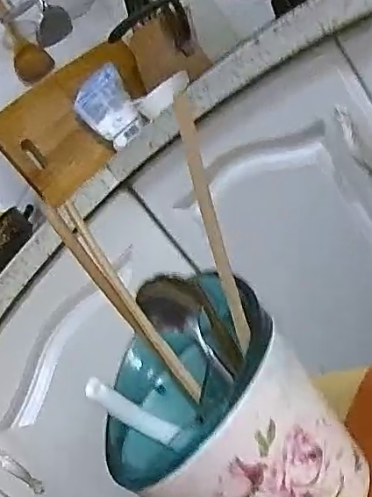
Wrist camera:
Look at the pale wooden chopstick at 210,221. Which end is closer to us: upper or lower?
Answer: Upper.
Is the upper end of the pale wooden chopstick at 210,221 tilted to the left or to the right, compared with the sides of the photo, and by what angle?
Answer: 15 deg left.
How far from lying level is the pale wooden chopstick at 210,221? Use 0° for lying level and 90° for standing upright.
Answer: 67 deg.
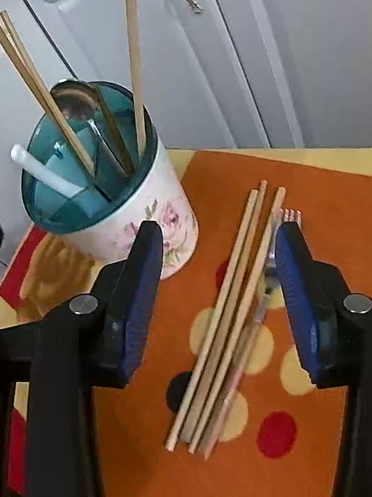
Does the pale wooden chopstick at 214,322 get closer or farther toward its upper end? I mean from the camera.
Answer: Farther.
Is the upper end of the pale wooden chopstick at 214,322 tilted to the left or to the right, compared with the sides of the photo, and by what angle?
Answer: 18 deg right.
